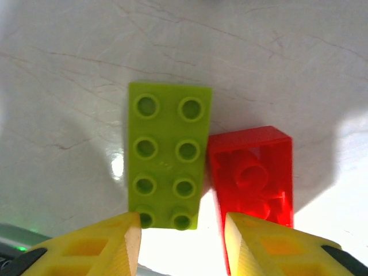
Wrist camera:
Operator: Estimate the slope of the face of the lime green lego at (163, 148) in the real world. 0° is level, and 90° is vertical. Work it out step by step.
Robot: Normal (right, down, forward): x=0.02, y=0.29, z=-0.96
Up: x=0.02, y=0.30, z=-0.95
Result: 1 degree
